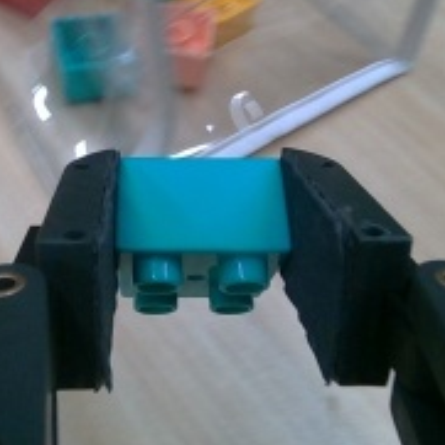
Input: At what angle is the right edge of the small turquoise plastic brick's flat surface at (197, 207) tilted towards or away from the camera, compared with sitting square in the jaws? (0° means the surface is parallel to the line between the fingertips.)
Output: Away by 1 deg.
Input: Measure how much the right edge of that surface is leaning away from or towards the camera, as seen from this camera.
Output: Away by 6 deg.
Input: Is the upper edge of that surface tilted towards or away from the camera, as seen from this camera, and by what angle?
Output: Away by 23 deg.
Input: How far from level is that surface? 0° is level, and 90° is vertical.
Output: 12 deg.
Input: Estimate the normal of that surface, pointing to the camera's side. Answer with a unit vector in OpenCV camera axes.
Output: (0.14, -0.36, -0.92)
